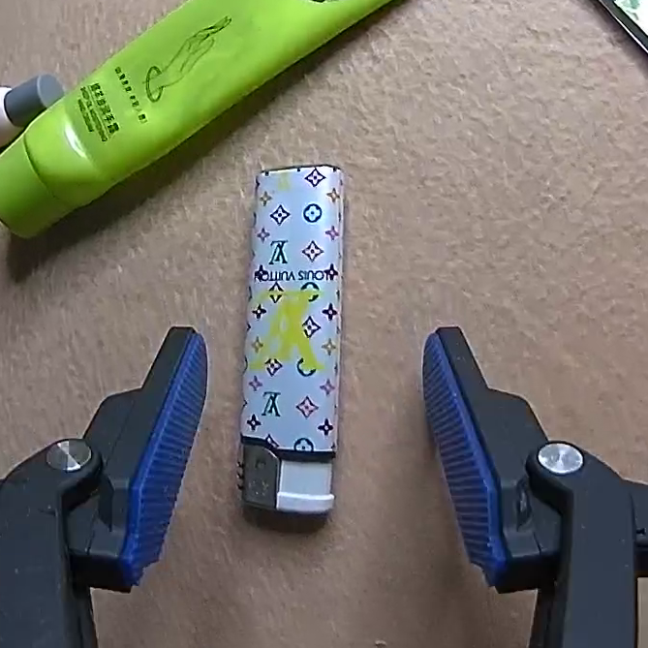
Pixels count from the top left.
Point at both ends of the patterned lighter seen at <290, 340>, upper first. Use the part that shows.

<302, 163> and <278, 516>

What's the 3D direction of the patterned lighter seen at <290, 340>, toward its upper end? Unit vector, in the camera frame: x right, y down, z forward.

(0.06, -0.99, 0.09)

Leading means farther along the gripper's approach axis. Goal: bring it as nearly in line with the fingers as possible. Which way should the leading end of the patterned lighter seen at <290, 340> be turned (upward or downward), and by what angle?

Turn it 57 degrees down

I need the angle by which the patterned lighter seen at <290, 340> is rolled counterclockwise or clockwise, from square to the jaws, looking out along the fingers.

4 degrees CW

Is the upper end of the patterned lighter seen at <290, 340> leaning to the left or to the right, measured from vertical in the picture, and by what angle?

4 degrees right

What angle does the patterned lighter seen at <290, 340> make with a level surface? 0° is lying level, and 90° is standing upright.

0 degrees

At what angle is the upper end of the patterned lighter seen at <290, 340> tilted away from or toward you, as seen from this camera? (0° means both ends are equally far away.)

3 degrees away

